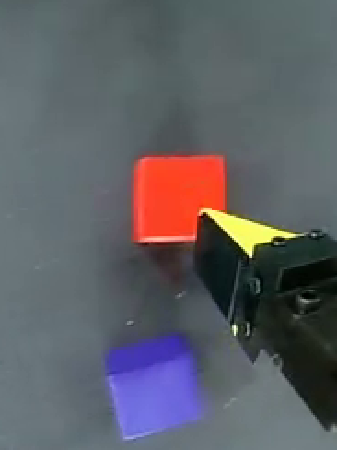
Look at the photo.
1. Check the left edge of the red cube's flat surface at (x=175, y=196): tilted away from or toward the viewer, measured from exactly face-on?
toward
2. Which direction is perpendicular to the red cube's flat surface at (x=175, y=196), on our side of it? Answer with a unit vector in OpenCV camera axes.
x=0.17, y=0.01, z=-0.99
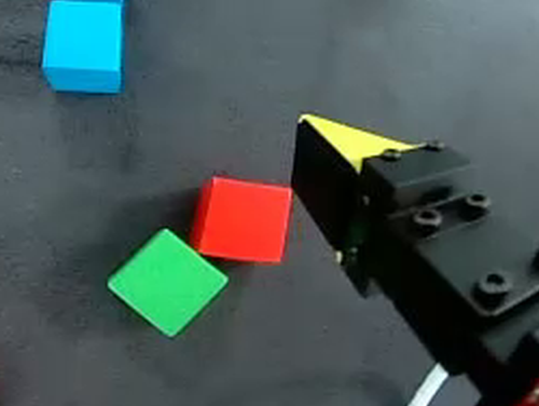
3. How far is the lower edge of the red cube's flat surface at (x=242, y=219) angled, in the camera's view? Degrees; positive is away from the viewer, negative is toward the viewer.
-2
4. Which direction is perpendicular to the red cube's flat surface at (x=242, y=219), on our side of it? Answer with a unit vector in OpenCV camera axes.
x=0.30, y=-0.08, z=-0.95
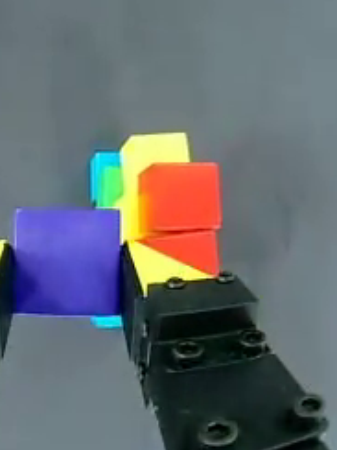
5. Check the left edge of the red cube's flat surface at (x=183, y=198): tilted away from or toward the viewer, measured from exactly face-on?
toward
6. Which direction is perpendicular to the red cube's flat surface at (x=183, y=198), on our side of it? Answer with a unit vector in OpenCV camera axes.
x=0.29, y=-0.05, z=-0.96
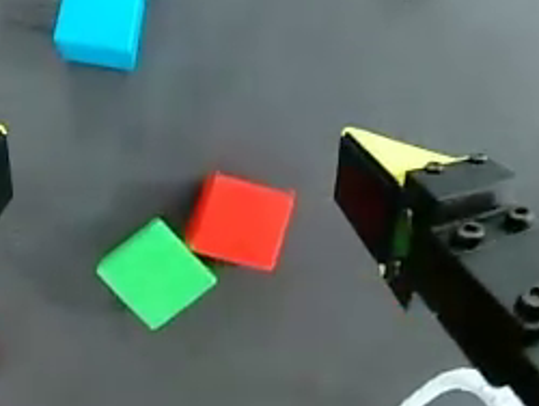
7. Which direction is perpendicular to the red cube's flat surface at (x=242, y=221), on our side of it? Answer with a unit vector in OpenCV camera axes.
x=0.26, y=0.04, z=-0.96
